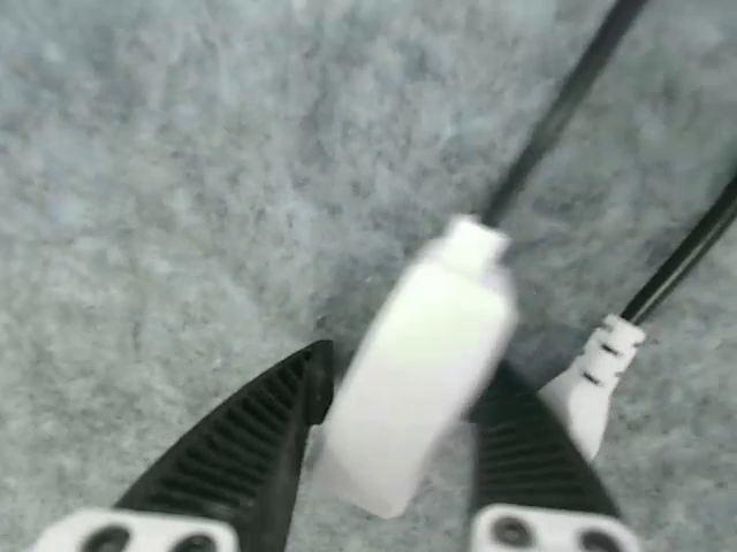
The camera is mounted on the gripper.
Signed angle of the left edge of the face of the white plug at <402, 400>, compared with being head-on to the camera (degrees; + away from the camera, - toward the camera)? 4
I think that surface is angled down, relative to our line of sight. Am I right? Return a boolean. true
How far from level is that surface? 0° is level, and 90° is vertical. 9 deg
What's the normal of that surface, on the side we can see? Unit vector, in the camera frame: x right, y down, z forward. (-0.12, 0.28, -0.95)
